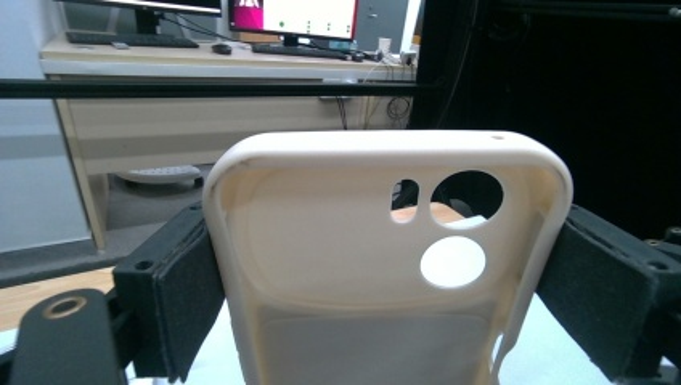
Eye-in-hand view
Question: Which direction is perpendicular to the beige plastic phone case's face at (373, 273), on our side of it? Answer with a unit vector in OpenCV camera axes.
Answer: [0.05, 0.39, -0.92]

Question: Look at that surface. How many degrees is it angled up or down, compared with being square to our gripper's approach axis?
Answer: 4 degrees down

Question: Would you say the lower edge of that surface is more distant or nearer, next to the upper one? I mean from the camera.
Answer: more distant

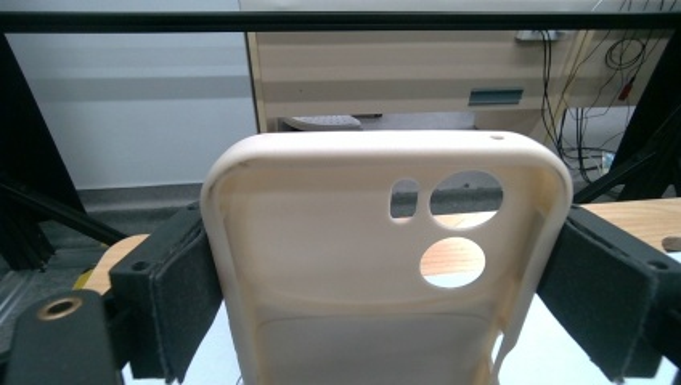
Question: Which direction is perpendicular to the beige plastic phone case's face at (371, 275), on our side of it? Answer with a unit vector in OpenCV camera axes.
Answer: [0.06, 0.49, -0.87]

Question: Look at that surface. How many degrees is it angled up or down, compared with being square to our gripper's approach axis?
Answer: 11 degrees down

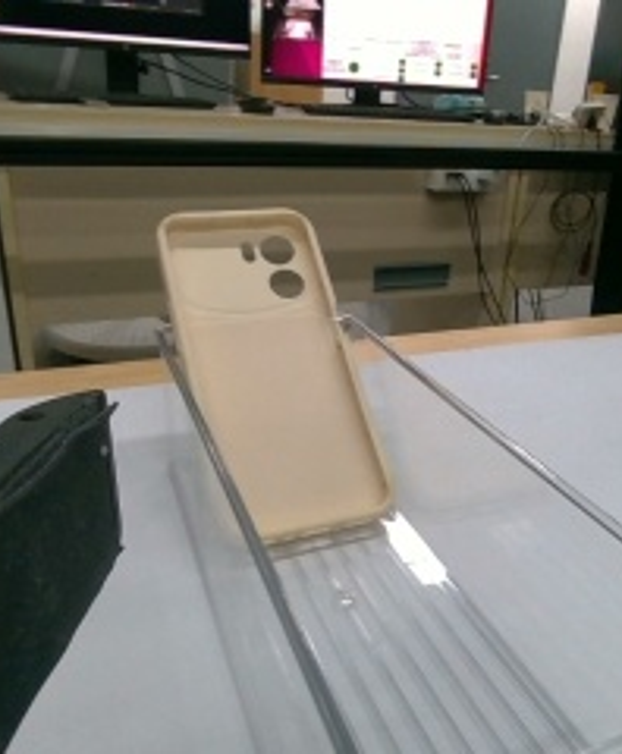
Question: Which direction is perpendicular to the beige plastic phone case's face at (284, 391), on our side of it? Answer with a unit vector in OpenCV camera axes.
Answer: [0.17, -0.45, -0.88]

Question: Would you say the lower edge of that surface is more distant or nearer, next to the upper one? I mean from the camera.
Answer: nearer

